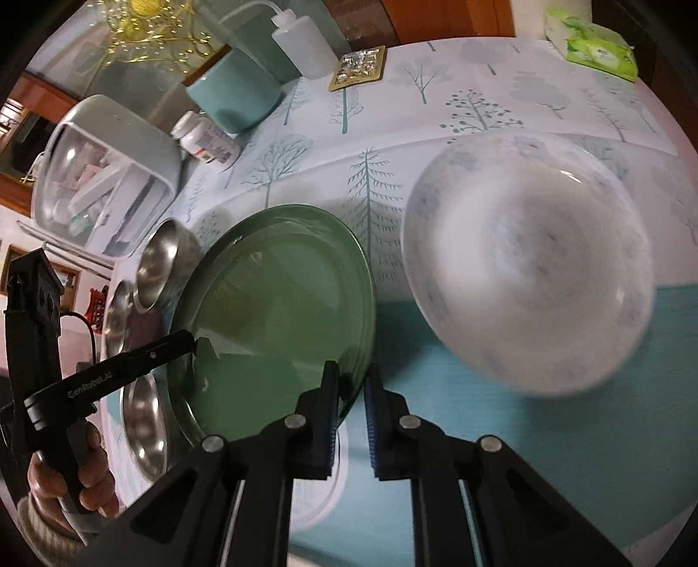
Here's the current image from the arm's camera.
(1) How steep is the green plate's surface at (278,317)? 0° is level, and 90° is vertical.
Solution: 3°
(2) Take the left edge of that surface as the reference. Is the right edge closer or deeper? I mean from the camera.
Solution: closer
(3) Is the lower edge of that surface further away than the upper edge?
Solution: no
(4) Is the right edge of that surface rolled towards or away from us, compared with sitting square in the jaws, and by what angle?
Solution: 27° towards
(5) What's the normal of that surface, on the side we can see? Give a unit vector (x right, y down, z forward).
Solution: [-0.45, -0.26, -0.85]
